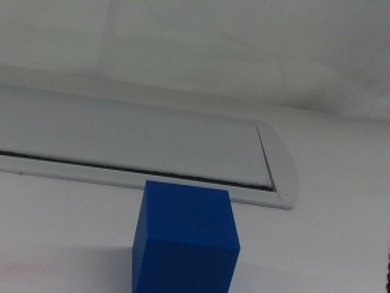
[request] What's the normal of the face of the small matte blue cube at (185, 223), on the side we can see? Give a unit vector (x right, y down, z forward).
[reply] x=0.21, y=-0.85, z=-0.48
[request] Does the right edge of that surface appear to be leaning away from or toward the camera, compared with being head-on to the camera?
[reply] Away
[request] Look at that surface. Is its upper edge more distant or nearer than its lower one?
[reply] More distant
